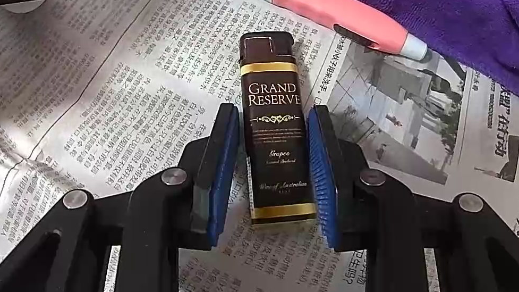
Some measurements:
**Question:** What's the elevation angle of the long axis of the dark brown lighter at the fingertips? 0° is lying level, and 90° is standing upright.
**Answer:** 6°

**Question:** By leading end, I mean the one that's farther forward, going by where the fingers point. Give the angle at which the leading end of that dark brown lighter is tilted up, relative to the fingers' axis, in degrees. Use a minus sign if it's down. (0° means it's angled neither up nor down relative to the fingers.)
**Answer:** 46

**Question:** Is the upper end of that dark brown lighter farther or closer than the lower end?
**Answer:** farther

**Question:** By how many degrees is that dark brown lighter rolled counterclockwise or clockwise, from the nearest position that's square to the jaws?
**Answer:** counterclockwise by 9°

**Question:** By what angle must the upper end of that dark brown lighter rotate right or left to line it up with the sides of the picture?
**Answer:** turn it right by 6°

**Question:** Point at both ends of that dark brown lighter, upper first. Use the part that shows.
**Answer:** (264, 30) and (286, 223)

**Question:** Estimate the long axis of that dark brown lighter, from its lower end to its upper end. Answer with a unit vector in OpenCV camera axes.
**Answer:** x=-0.09, y=-0.98, z=0.17

